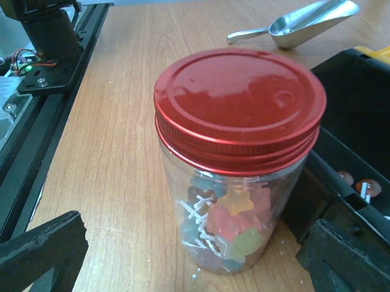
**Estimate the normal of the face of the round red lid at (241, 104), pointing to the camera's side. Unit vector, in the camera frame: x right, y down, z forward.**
(-0.04, -0.68, -0.74)

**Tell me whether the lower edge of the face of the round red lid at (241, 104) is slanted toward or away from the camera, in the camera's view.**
toward

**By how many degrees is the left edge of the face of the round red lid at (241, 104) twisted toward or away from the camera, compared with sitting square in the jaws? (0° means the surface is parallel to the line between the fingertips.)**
2° away

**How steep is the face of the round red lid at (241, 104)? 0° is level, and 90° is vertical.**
1°

